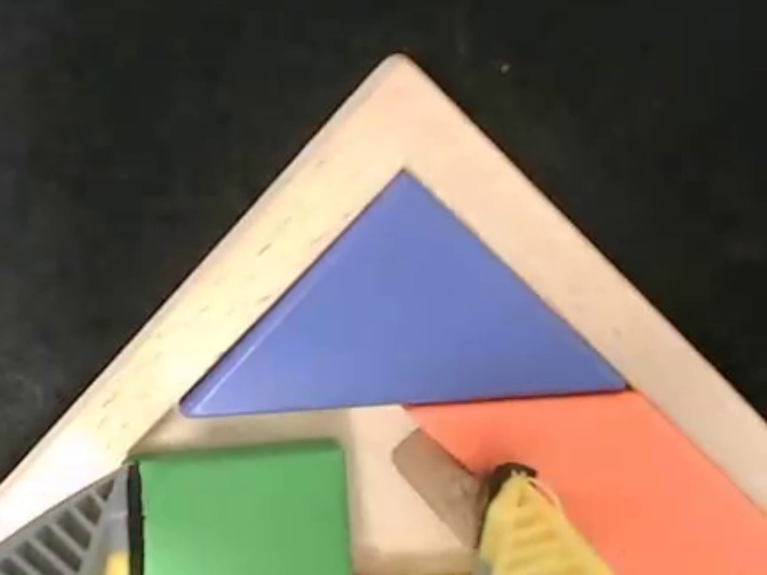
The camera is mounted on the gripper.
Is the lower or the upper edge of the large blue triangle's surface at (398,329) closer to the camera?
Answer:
Upper.
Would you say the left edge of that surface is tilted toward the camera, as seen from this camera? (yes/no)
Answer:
Yes.
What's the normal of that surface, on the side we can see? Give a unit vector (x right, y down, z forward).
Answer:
(0.22, 0.33, -0.92)
